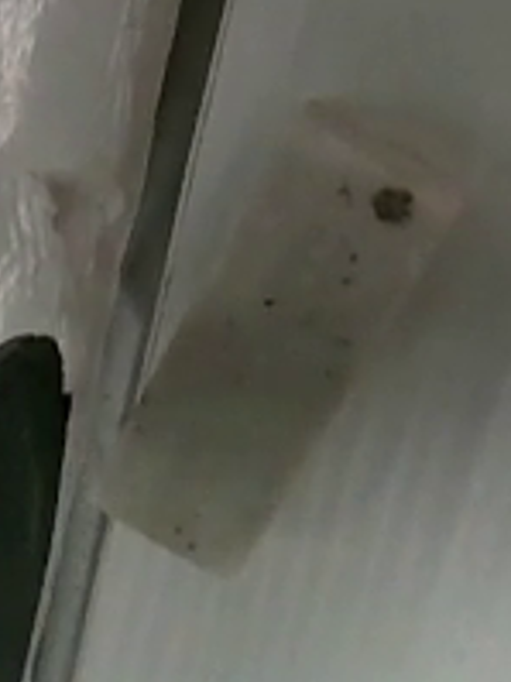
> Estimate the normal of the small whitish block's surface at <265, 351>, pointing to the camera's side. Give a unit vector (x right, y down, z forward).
x=-0.25, y=0.38, z=-0.89
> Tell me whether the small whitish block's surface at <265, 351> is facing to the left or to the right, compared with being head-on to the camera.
Left
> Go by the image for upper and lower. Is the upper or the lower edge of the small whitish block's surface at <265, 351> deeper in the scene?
Lower
